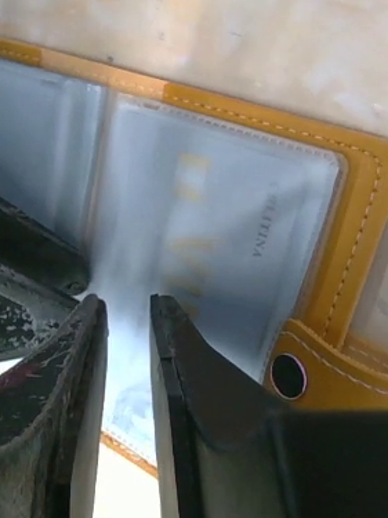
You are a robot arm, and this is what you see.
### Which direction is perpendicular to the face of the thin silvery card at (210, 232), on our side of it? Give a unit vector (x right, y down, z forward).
[-0.49, 0.18, -0.86]

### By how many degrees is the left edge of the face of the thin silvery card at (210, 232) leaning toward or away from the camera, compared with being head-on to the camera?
Away by 28 deg.

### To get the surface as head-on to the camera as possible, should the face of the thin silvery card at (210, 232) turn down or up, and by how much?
Turn it up by 9 deg.

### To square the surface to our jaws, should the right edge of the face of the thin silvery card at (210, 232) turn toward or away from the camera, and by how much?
Turn it away from the camera by 34 deg.

